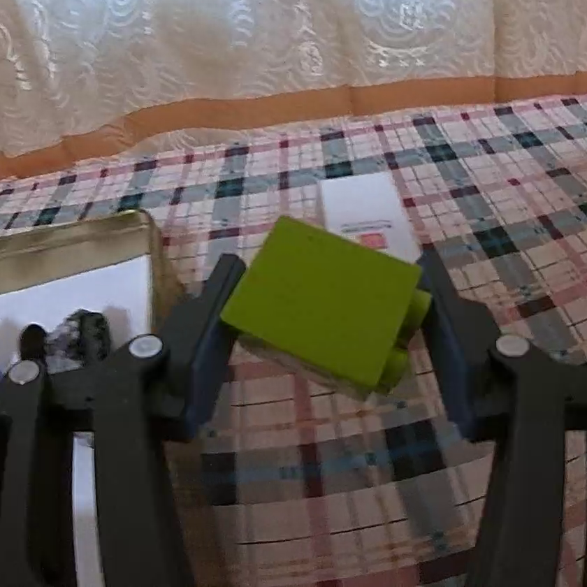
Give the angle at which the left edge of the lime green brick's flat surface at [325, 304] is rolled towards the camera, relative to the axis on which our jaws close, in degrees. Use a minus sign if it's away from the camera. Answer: -1
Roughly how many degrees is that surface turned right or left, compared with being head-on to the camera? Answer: 1° left.
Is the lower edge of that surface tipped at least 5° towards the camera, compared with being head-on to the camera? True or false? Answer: True.
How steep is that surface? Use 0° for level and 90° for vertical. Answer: 22°.
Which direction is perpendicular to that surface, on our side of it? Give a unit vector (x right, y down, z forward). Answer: (-0.08, -0.33, -0.94)
